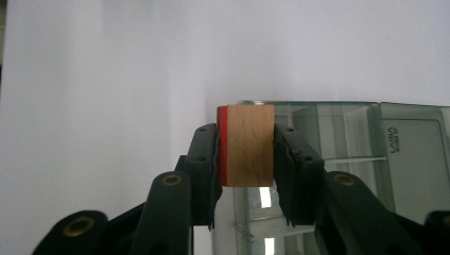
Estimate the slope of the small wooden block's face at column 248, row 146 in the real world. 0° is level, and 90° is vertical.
13 deg
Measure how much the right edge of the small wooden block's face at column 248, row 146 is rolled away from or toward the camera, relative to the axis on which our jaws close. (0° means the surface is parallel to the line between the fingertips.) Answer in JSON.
{"direction": "away", "degrees": 2}
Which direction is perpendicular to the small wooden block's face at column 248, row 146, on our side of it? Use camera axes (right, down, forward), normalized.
(0.05, -0.01, -1.00)
